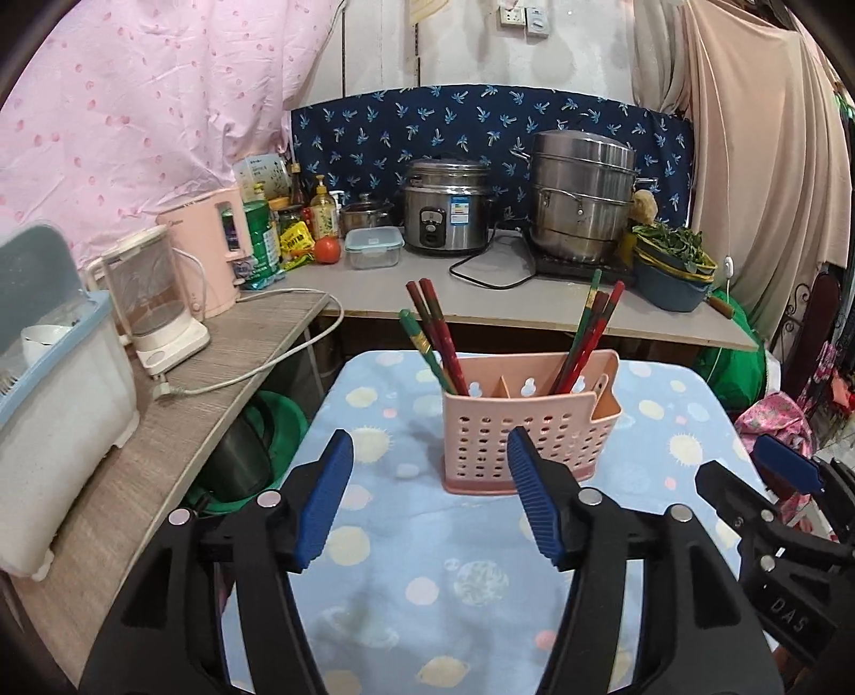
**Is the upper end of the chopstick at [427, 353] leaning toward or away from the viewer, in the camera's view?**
Toward

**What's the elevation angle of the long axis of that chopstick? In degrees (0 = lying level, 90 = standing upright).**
66°

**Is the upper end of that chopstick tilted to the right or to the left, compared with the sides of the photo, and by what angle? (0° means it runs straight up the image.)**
Left by 30°

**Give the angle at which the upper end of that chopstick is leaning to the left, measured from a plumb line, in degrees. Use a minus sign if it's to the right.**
19

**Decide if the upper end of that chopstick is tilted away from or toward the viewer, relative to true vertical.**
Toward

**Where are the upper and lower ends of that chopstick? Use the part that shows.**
[401, 309] and [452, 396]

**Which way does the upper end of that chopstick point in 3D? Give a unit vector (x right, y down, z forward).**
[-0.34, -0.60, -0.73]

